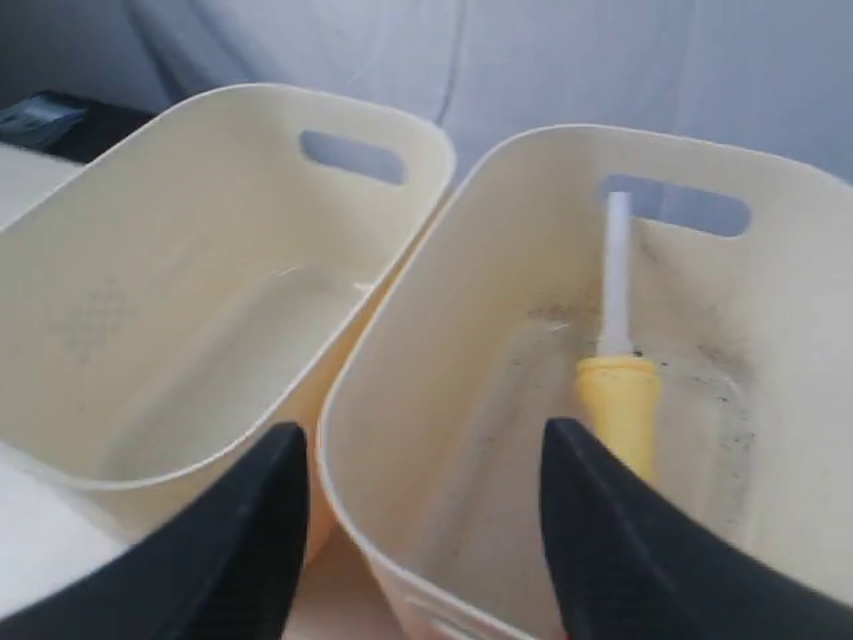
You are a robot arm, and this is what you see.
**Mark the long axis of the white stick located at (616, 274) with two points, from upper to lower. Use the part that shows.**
(620, 192) and (613, 356)

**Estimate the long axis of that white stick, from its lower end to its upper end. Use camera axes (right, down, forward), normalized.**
(0.15, -0.92, 0.36)

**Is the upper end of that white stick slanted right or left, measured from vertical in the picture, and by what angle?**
2° right

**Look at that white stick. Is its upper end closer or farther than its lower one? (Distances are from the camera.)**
farther

